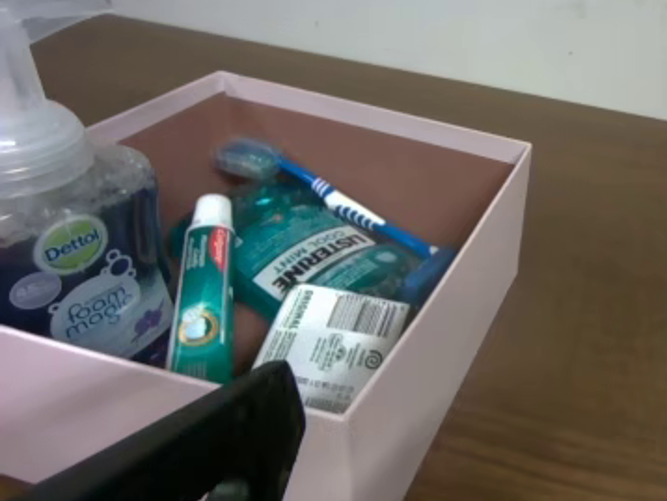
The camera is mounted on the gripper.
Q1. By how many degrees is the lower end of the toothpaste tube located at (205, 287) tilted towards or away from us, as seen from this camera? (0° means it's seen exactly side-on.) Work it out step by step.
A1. Ends: lower (198, 385); upper (211, 194)
Axis, upper to lower (right, down, forward): (0.07, 0.84, -0.54)
Result: 31 deg towards us.

